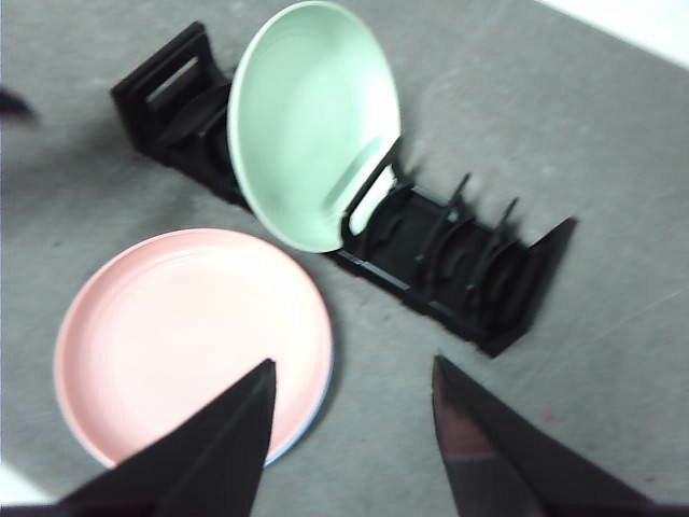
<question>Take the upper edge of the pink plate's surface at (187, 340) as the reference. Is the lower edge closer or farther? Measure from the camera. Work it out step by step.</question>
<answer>Normal (right, down, forward): x=0.10, y=-0.42, z=-0.90
Result: Closer</answer>
